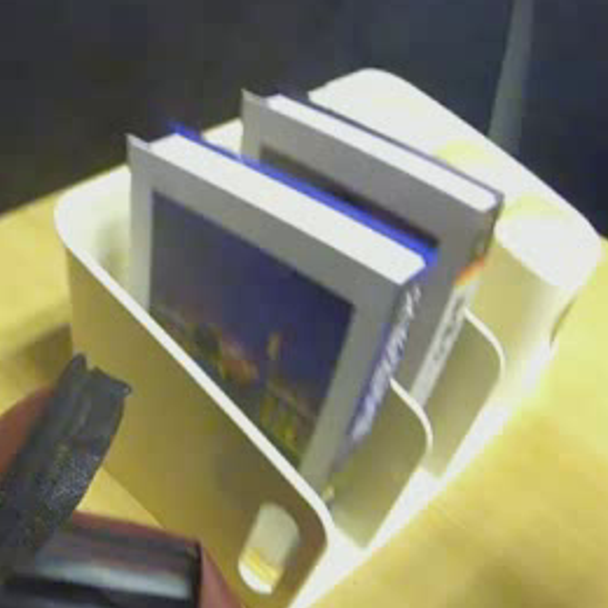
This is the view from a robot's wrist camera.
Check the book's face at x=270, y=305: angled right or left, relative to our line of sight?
left
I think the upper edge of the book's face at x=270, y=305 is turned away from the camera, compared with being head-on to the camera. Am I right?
no
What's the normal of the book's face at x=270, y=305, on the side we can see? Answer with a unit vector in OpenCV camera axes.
[-0.65, 0.36, -0.67]
